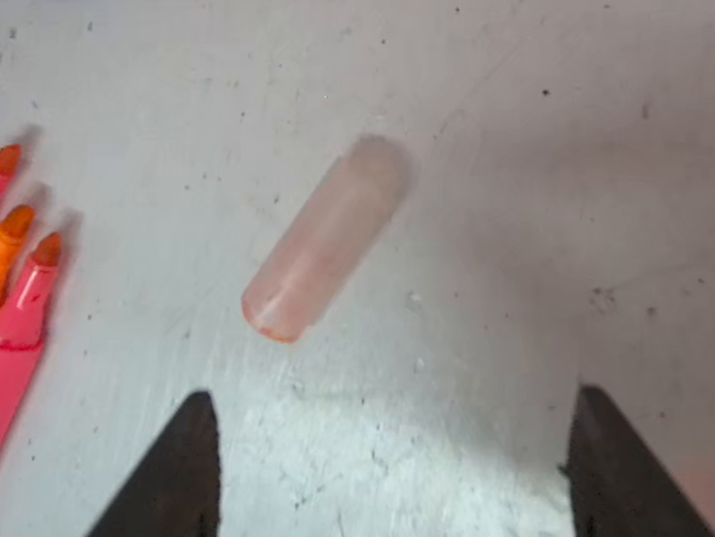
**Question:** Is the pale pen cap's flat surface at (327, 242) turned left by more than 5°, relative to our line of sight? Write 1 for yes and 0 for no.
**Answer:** 1

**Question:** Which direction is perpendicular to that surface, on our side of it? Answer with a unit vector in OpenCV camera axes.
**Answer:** [-0.34, 0.15, -0.93]

